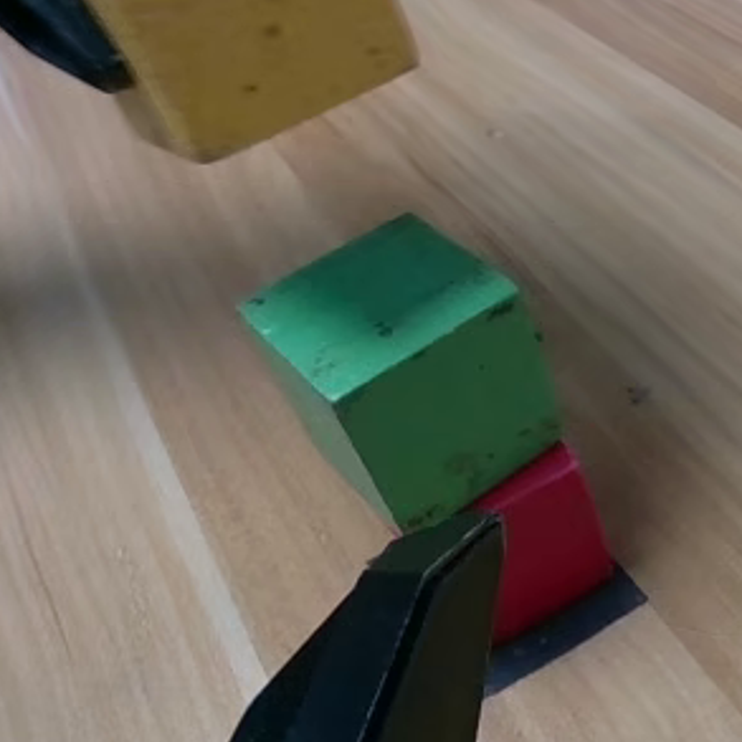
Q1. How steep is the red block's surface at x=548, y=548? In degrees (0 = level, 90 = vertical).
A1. 85°

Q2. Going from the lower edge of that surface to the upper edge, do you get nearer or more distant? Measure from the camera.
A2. nearer

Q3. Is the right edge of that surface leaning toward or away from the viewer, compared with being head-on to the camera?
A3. away

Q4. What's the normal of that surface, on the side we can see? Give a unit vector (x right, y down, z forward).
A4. (0.30, 0.44, -0.85)

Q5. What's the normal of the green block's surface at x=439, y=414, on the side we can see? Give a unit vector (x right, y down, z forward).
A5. (0.42, 0.43, -0.80)

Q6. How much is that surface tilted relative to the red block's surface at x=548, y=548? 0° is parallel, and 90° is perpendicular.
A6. 7°

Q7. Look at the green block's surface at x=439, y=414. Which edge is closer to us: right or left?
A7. left

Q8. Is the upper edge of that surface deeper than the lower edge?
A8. no

